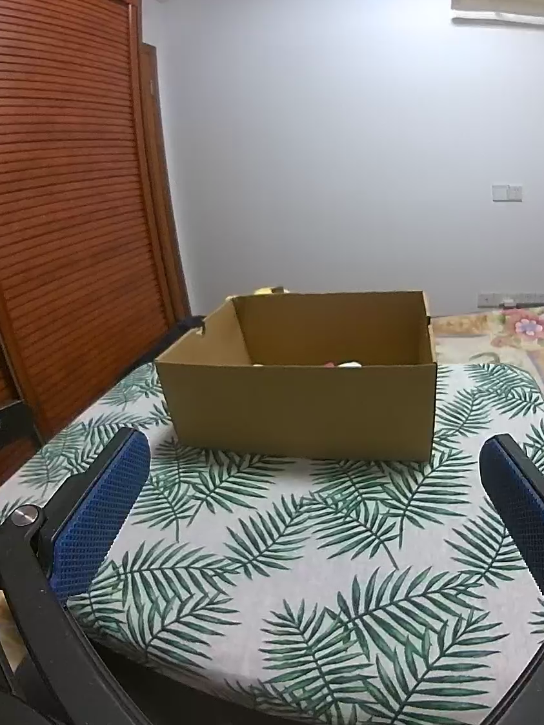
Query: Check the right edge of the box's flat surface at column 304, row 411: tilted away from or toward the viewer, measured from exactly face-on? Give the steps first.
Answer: Normal (right, down, forward): [-0.28, 0.50, -0.82]
Result: Toward.
